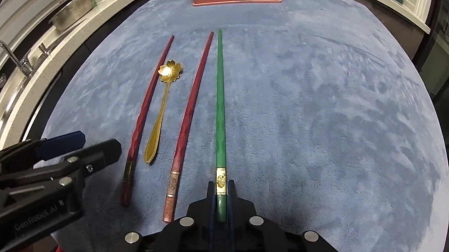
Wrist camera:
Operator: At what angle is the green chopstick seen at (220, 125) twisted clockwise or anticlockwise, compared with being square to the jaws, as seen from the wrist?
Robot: anticlockwise by 1°
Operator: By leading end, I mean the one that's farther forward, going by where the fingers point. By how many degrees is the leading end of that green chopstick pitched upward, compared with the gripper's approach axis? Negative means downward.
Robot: 49
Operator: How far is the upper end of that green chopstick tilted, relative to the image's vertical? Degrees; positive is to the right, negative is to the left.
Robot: -1
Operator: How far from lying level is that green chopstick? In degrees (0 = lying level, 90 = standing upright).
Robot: 1°
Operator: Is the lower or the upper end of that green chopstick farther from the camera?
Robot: upper
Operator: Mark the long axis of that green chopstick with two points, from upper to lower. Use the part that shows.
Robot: (219, 30) and (221, 222)
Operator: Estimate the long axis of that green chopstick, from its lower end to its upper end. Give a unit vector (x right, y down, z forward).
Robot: [-0.02, -0.85, 0.53]
